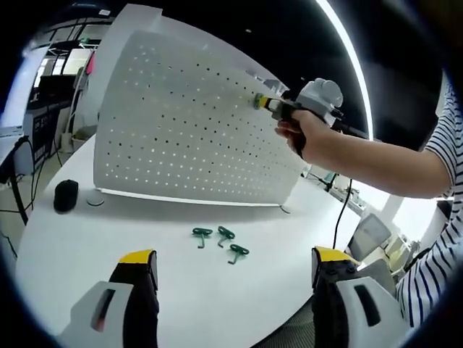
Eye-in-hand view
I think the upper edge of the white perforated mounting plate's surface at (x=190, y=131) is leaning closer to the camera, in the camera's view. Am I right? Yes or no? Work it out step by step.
Normal (right, down, forward): [0.46, 0.46, -0.76]
Result: Yes

